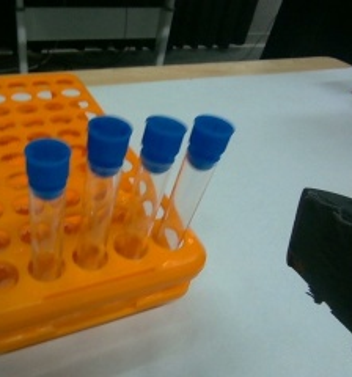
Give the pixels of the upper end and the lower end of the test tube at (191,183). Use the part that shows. (218,117) and (166,247)
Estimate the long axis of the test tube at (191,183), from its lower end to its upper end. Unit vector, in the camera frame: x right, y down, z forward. (0.25, -0.72, -0.65)
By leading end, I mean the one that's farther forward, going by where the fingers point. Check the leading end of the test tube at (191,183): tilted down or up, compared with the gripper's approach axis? down
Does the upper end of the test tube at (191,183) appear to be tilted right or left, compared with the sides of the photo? right
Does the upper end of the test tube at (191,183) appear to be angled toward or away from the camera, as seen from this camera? toward
